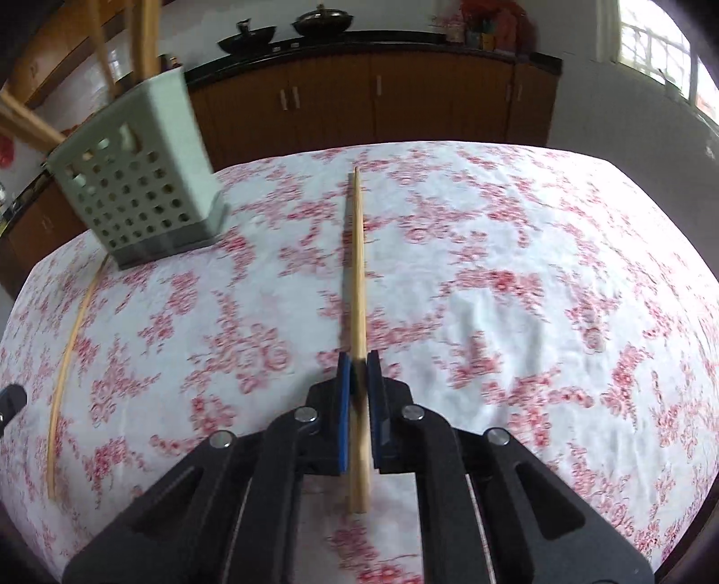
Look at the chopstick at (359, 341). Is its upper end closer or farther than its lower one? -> Farther.
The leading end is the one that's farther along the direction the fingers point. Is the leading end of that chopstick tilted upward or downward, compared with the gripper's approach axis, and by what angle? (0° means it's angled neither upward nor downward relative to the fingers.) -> Up by 37 degrees.
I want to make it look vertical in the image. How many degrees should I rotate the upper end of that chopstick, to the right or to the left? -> Turn it right by 1 degree.
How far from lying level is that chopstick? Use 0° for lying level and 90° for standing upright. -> 0 degrees.
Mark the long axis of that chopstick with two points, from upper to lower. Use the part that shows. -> (357, 167) and (360, 512)
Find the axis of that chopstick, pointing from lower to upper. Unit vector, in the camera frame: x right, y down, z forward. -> x=-0.01, y=-0.78, z=0.62
